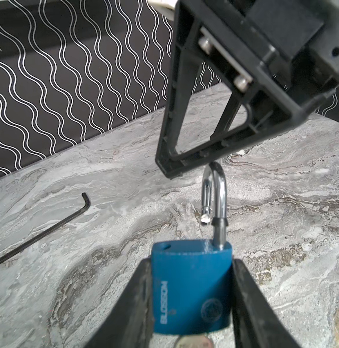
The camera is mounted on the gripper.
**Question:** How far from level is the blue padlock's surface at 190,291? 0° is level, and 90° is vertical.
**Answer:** 40 deg.

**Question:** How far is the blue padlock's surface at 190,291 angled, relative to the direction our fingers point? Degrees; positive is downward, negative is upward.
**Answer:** -32

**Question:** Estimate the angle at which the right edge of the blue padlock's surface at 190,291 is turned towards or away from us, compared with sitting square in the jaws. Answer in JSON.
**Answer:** {"direction": "away", "degrees": 1}

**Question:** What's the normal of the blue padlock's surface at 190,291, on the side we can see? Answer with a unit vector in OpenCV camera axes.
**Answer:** x=-0.10, y=-0.05, z=-0.99

